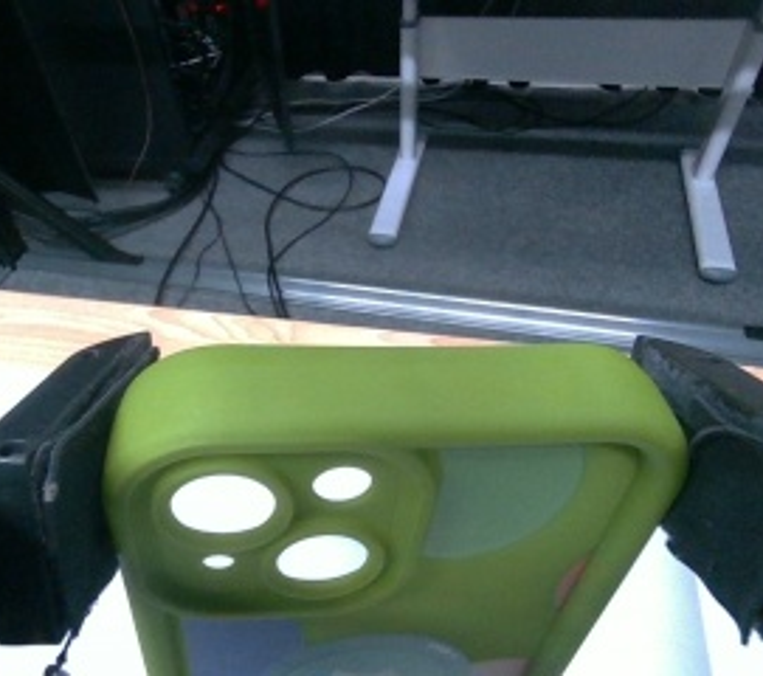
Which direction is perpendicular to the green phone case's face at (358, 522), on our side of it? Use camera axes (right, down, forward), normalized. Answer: [0.17, 0.59, -0.79]
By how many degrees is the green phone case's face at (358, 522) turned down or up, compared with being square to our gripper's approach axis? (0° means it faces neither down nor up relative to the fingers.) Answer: down by 18°
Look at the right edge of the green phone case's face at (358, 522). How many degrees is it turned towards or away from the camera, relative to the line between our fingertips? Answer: away by 5°
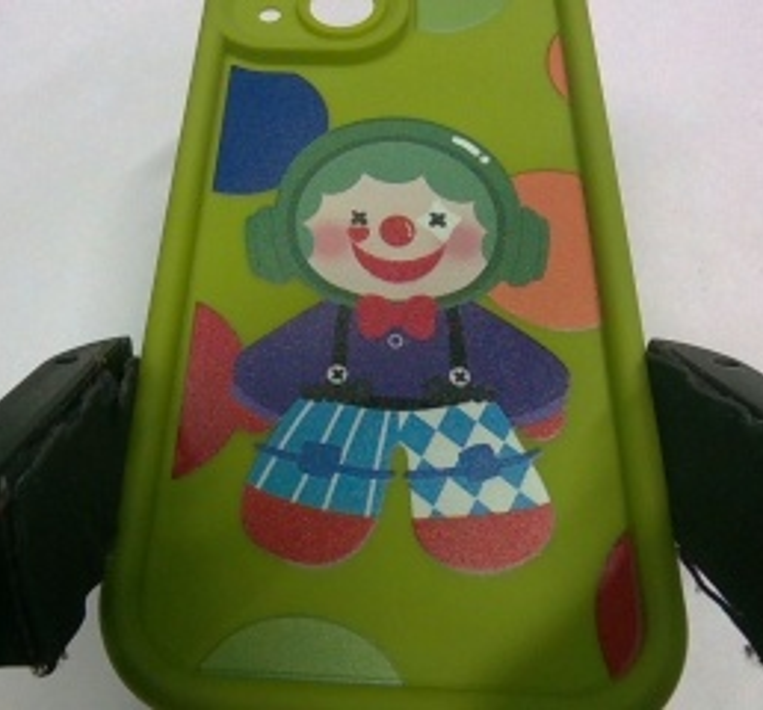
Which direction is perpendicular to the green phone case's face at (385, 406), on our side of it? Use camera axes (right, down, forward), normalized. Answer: [0.07, -0.37, -0.93]
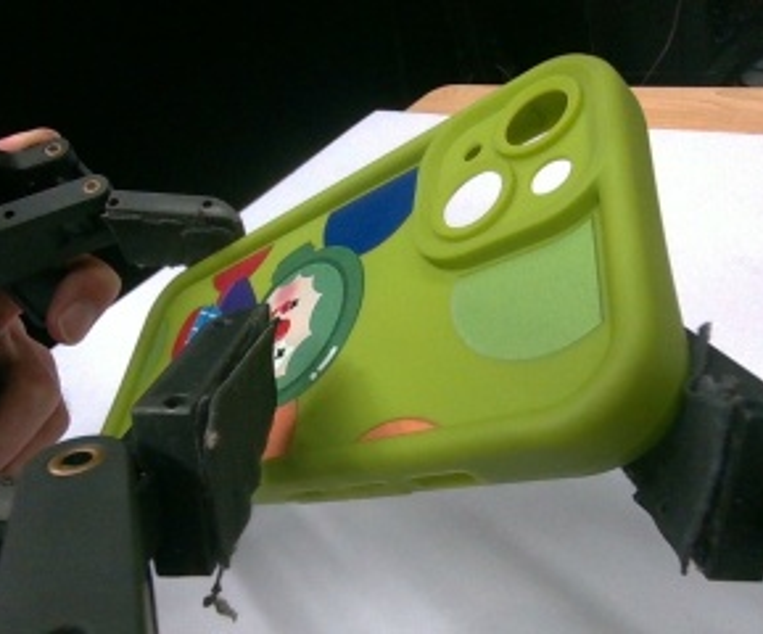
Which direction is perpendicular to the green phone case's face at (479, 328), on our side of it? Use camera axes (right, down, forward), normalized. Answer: [-0.68, -0.44, -0.58]
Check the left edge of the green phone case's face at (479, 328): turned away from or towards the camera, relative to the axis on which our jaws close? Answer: away
